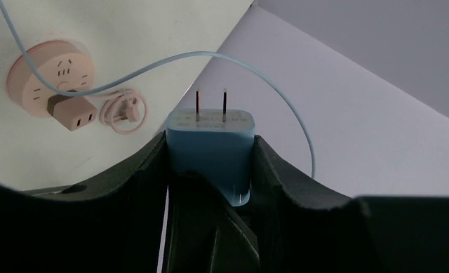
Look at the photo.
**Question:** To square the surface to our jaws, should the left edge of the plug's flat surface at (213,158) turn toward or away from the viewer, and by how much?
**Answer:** Turn it 2° away from the viewer.

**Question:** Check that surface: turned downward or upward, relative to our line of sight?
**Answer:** Down.

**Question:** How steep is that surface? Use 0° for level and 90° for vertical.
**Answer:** 67°.

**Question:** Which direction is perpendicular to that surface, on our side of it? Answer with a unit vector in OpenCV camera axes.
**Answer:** [0.03, 0.42, -0.91]

